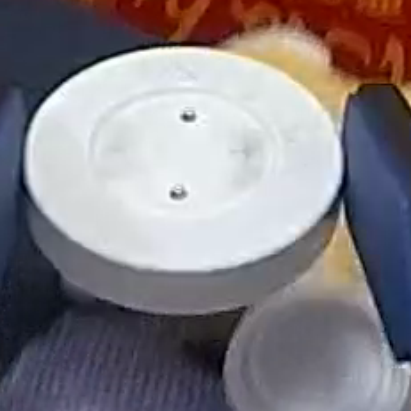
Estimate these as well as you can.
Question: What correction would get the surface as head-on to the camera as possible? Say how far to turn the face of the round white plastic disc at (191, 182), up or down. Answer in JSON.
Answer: {"turn": "down", "degrees": 41}

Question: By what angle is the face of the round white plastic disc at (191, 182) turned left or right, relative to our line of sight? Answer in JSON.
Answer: {"direction": "none", "degrees": 0}

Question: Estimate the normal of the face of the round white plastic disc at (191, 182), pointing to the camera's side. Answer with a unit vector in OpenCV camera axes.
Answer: x=0.00, y=-0.64, z=-0.77

